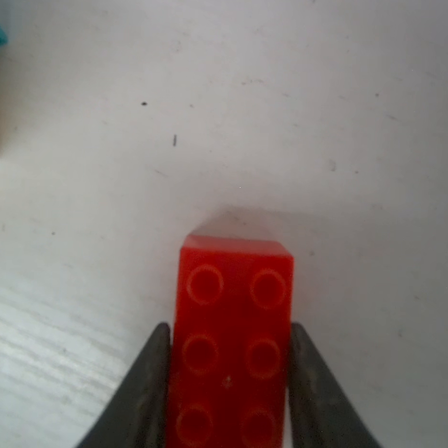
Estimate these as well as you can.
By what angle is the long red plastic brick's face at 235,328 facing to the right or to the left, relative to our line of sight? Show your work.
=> Normal (right, down, forward): [0.09, 0.11, -0.99]
Result: 8 degrees right
